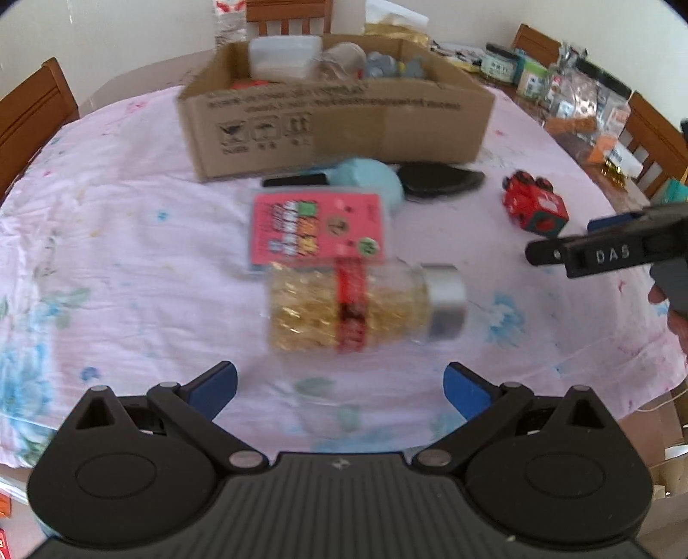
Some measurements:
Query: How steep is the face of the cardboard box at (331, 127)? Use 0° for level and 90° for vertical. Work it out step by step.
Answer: Normal (right, down, forward): [0.18, 0.80, -0.57]
Up: [0.07, -0.58, -0.81]
Result: 89 deg
